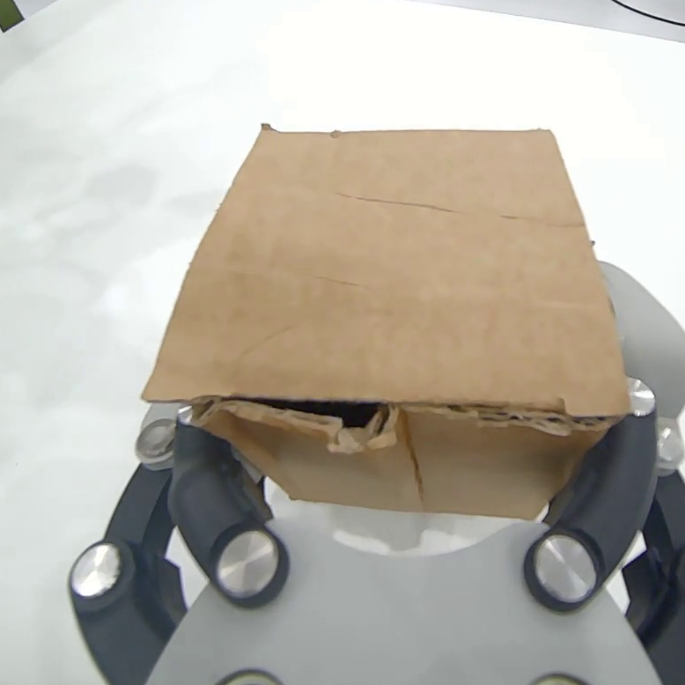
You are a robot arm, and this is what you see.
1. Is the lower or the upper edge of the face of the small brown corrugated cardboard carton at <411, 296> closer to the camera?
the lower edge
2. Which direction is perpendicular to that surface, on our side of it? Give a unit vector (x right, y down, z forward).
[-0.17, -0.44, -0.88]
